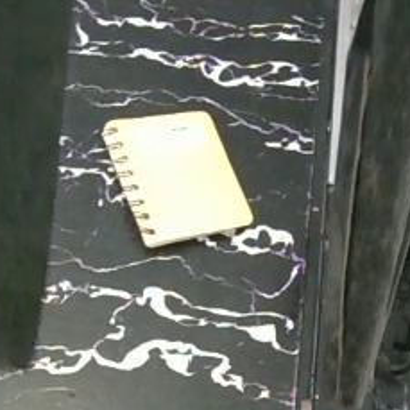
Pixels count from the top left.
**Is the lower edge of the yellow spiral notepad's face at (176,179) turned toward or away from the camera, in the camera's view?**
Toward the camera.

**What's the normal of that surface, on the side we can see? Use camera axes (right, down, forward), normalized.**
[0.11, -0.60, -0.79]

